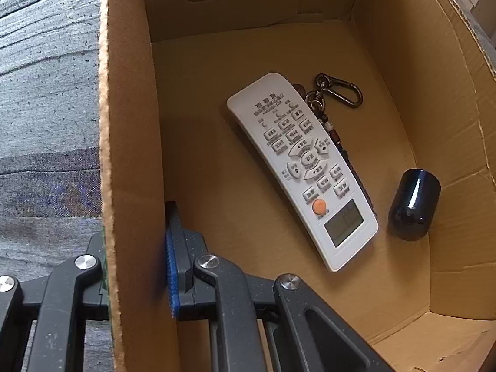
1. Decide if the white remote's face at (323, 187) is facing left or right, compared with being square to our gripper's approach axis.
Left
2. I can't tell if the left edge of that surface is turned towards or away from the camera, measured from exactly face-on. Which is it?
Towards
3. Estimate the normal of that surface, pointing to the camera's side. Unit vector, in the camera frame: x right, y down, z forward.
x=0.19, y=-0.12, z=-0.97
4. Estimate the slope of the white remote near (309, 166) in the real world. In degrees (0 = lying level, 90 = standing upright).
7 deg
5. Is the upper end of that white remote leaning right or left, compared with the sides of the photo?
Left
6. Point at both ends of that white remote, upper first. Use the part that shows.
(249, 82) and (358, 257)
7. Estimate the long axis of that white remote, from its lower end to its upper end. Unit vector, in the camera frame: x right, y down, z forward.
x=-0.55, y=-0.84, z=0.00
